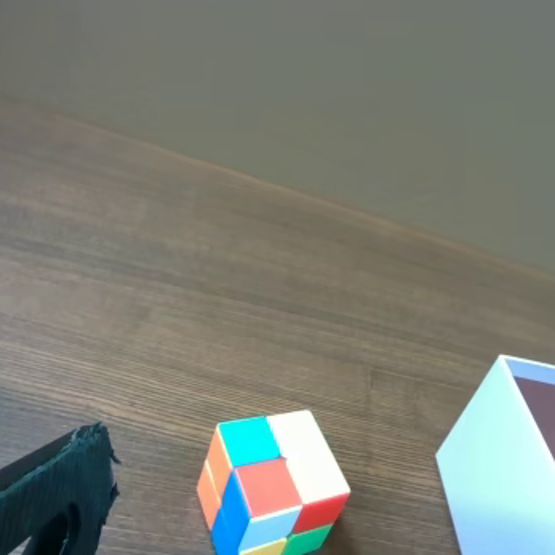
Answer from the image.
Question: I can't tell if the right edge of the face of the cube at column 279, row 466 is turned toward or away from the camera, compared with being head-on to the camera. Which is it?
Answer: away from the camera

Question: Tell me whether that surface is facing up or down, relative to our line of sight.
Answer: up

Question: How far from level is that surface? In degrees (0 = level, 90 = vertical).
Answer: 1 degree

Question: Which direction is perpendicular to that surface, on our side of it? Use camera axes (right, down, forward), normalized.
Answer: (0.27, -0.80, -0.54)

